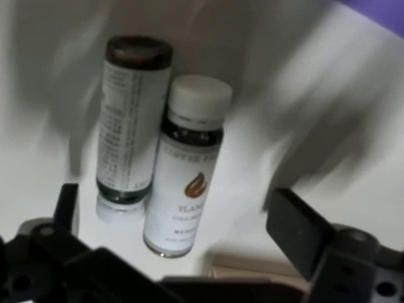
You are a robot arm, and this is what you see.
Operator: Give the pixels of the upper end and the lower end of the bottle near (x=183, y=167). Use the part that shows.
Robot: (x=201, y=75) and (x=165, y=257)
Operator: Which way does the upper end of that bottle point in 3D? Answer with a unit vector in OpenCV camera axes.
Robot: x=0.19, y=-0.90, z=-0.39
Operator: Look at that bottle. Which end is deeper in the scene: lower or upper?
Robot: lower
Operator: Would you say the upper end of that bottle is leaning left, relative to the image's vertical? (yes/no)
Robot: no
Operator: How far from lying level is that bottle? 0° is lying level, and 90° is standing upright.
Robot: 5 deg
